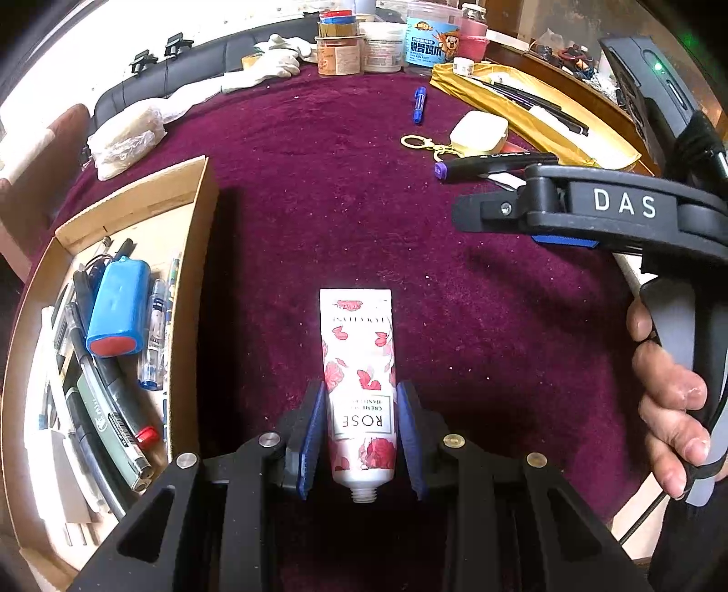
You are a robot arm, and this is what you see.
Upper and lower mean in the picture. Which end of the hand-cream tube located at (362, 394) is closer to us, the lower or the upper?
lower
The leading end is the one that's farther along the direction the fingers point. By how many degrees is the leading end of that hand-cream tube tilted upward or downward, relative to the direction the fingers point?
48° up
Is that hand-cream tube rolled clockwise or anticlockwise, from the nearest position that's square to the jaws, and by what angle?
2° anticlockwise
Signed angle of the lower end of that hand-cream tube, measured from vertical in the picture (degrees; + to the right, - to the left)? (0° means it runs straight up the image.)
2
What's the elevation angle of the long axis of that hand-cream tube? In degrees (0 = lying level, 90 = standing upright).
0°
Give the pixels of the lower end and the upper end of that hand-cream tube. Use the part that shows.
(365, 502) and (358, 286)
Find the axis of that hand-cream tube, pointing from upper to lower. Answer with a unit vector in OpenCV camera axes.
[0.04, 0.86, -0.51]
